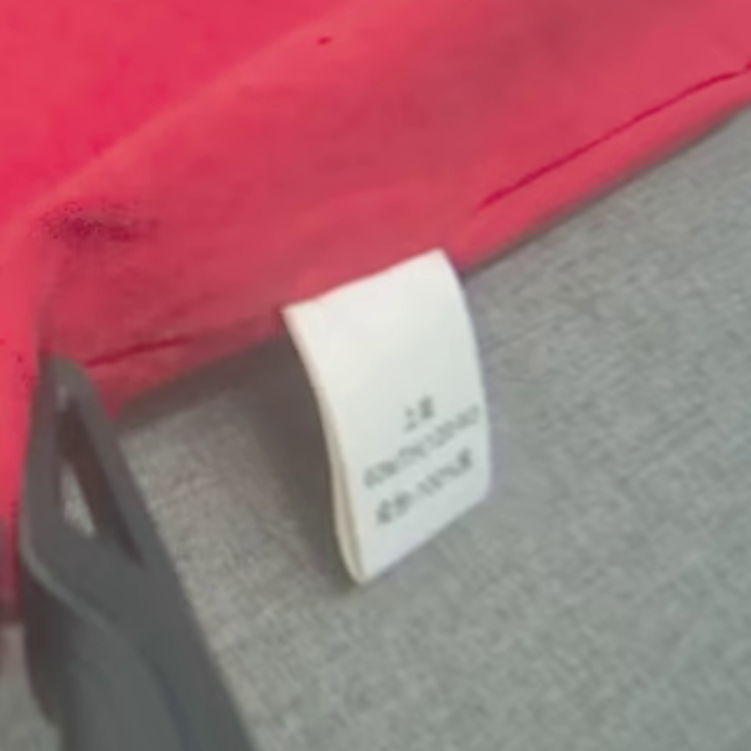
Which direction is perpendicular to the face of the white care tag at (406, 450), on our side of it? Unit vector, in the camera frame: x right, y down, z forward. (0.77, 0.18, -0.61)
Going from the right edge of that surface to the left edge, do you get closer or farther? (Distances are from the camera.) closer
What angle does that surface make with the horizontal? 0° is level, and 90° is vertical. 44 degrees
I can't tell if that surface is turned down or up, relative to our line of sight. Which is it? down
